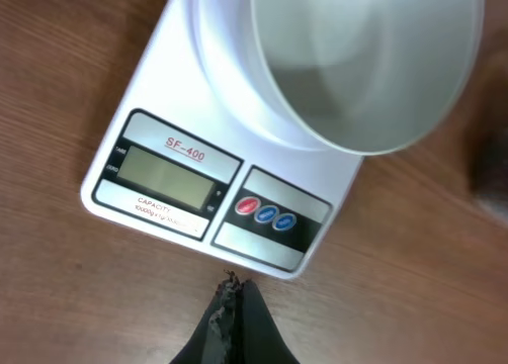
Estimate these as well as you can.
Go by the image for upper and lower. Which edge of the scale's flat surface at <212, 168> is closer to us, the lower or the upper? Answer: upper
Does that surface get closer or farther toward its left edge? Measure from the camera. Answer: closer
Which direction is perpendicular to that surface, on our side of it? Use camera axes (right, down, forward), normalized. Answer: (0.35, 0.23, -0.91)
